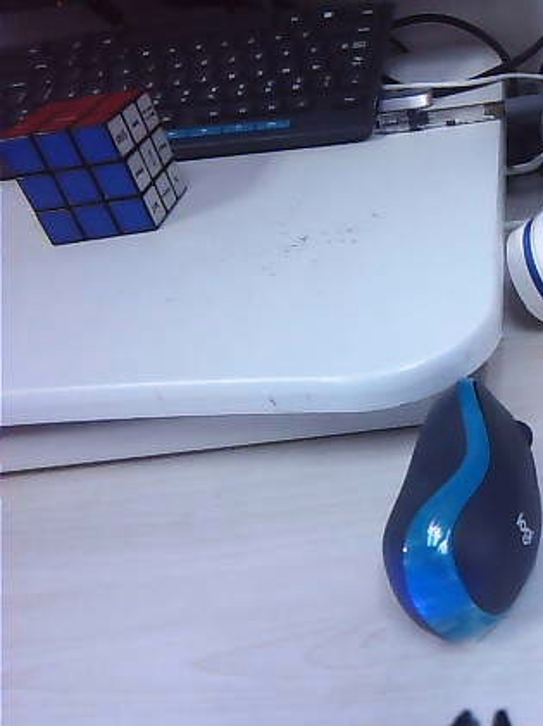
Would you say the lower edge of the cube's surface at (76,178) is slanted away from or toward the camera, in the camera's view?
Away from the camera
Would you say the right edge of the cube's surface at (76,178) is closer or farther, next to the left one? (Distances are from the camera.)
Closer
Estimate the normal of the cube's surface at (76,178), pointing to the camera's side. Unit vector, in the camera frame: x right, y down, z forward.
x=-0.17, y=0.59, z=-0.79
